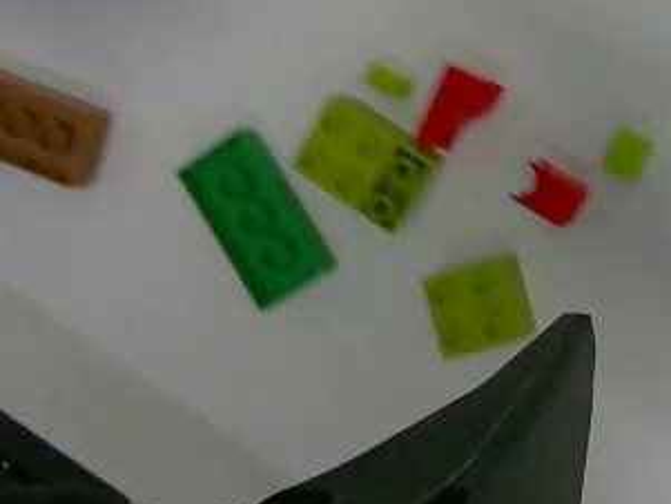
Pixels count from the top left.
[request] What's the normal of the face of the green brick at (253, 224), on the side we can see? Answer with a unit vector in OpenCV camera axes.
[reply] [-0.49, 0.10, -0.87]
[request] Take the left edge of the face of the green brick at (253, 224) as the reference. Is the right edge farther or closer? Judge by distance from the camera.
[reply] closer
